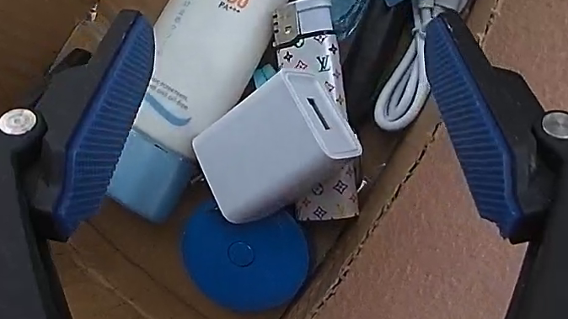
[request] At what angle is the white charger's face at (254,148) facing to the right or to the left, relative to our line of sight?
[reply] 35 degrees to the left
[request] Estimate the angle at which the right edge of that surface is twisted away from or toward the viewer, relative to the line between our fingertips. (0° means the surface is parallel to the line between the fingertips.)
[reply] 32 degrees toward the viewer
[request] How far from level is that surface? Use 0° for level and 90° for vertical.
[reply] 18 degrees
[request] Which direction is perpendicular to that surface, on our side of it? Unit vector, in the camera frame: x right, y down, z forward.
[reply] (-0.53, 0.11, -0.84)
